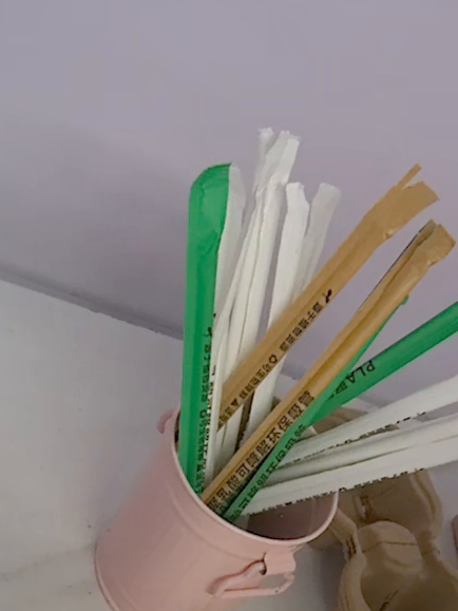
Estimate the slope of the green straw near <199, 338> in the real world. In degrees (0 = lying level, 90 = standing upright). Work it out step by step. Ends: upper <208, 164>; lower <190, 491>
Axis, lower to upper (right, down, forward): (0.07, -0.88, -0.48)
Up: (0.45, -0.70, -0.56)
Result: 65 degrees
